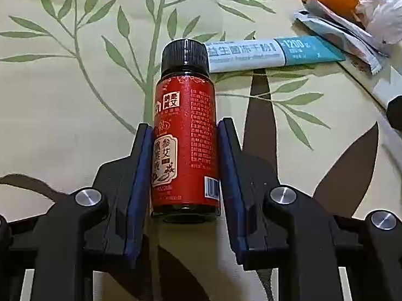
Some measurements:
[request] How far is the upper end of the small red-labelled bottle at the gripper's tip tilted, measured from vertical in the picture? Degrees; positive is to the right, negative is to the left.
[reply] 0
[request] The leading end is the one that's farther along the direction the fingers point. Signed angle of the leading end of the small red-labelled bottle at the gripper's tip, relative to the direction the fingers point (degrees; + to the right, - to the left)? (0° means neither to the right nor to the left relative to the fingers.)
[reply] 0
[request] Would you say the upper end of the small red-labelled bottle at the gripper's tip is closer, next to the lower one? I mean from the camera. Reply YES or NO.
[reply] NO
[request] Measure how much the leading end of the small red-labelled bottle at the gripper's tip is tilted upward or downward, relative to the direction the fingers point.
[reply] 36° up
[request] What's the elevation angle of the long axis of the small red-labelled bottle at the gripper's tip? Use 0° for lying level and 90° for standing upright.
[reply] 3°
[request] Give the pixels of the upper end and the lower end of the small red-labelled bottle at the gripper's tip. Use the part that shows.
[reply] column 185, row 39 and column 186, row 222
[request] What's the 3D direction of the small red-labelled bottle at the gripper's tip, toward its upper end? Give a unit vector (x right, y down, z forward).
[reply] (-0.03, -0.93, 0.37)
